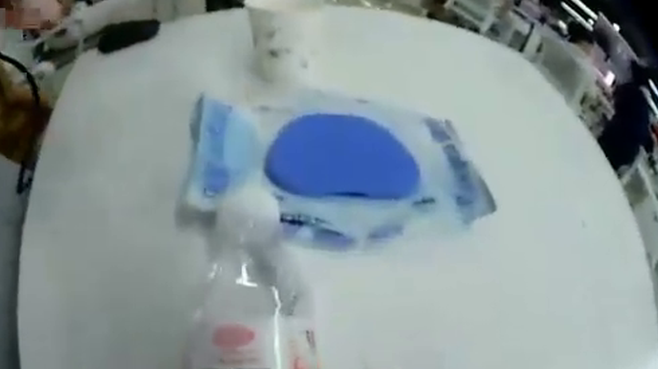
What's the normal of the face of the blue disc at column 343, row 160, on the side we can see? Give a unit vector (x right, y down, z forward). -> (0.16, -0.57, -0.81)
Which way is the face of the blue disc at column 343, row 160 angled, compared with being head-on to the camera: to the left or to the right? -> Right
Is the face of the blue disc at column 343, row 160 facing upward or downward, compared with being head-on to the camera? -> Up
